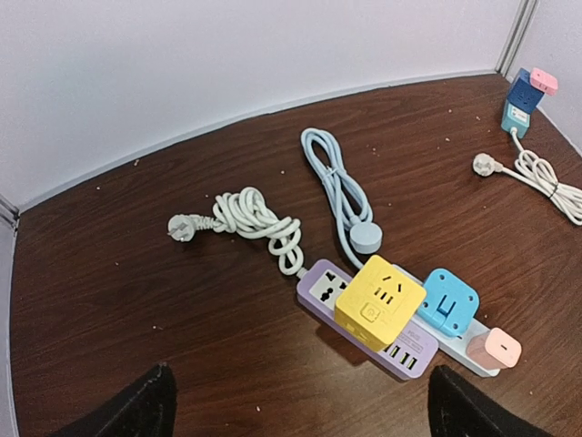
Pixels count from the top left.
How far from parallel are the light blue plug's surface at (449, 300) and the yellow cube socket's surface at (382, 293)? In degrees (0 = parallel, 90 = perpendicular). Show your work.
Normal (right, down, forward): (-0.08, -0.47, -0.88)
Other normal: (-0.09, -0.53, -0.85)
Result: 4°
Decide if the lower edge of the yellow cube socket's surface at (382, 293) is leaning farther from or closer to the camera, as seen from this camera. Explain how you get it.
Normal (right, down, forward): (-0.09, -0.53, -0.85)
Result: Closer to the camera
